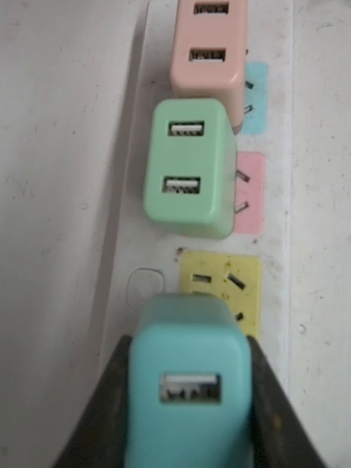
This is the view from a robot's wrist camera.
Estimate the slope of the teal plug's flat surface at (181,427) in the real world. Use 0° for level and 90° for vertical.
19°.
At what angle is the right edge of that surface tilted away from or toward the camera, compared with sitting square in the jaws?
1° away.
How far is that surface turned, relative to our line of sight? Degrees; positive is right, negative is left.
1
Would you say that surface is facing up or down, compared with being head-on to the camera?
Down.
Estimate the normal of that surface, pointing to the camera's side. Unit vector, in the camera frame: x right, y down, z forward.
[0.00, 0.14, -0.99]
